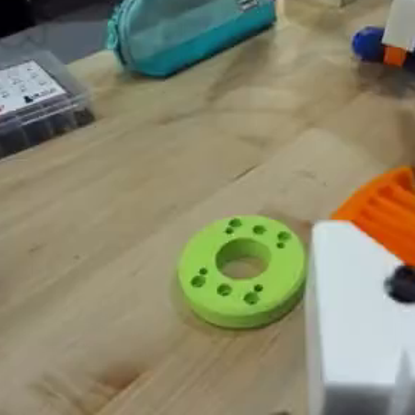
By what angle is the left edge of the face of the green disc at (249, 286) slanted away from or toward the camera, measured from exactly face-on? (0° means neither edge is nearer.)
5° away from the camera
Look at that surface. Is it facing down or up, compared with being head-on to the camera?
up
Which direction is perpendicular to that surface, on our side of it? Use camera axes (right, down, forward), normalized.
(-0.11, -0.72, -0.68)
